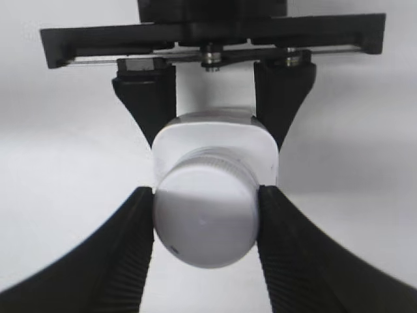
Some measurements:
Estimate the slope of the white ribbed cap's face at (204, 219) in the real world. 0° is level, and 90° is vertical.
9 degrees.
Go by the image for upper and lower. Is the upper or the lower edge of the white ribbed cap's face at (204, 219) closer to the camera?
The upper edge.
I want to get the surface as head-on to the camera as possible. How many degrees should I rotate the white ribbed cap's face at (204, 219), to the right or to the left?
Turn it 11 degrees to the right.
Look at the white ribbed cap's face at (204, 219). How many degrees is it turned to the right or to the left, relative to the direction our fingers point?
11 degrees to the left.
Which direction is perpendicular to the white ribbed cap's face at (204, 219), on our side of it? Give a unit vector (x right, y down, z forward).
x=-0.16, y=0.23, z=-0.96
